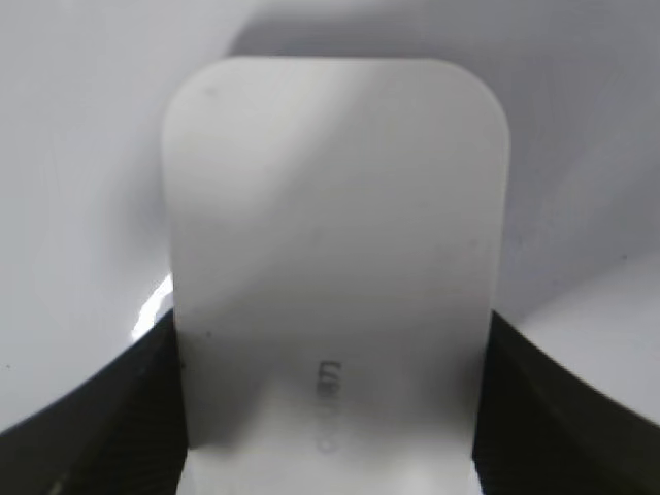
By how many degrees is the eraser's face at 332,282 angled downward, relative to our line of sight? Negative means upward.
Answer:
20
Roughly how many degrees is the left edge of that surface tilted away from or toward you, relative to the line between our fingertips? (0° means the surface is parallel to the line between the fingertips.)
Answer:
4 deg away from me
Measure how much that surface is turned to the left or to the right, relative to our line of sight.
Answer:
2 deg to the left
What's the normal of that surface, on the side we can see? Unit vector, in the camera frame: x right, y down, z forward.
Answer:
x=-0.04, y=0.28, z=-0.96
